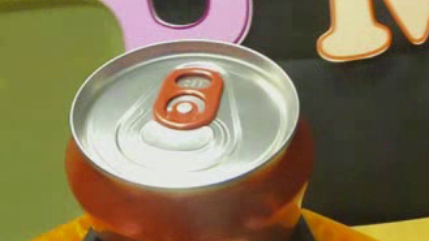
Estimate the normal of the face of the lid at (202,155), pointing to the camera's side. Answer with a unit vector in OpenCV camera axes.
(-0.05, -0.53, -0.85)

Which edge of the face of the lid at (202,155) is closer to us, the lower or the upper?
lower

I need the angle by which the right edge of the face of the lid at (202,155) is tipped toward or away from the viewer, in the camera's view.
toward by 5°

